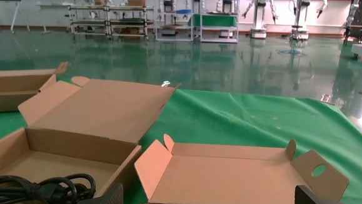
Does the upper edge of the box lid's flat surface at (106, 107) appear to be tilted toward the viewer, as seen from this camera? No
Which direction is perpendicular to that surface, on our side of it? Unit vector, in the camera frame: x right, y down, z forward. (-0.02, -0.87, -0.48)
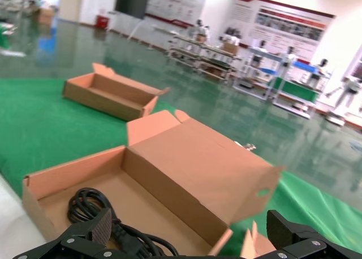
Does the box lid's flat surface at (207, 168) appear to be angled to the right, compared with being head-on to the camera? Yes
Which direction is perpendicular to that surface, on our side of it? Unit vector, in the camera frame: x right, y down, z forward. (0.24, -0.84, -0.49)
